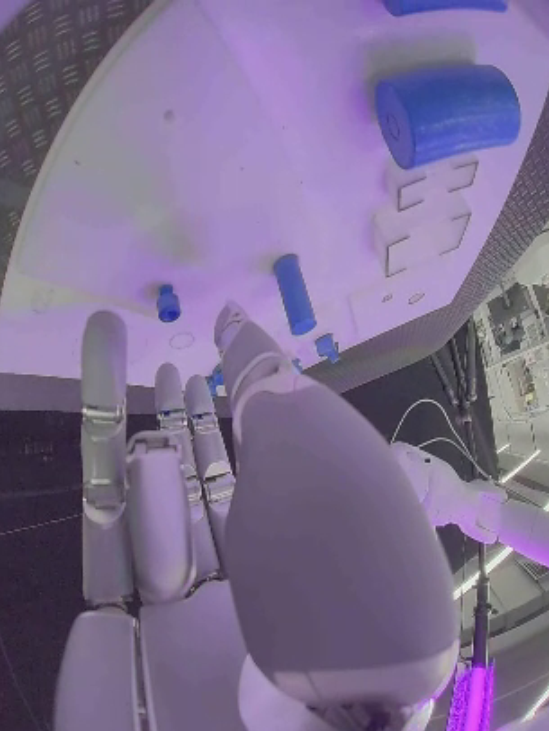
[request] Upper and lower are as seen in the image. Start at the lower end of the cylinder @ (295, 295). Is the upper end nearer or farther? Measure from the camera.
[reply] farther
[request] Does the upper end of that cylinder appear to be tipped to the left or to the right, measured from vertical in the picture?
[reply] to the left
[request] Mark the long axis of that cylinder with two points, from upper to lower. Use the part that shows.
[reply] (282, 256) and (307, 333)
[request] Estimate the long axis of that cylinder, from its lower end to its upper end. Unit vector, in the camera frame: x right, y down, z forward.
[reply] [-0.28, -0.90, 0.33]
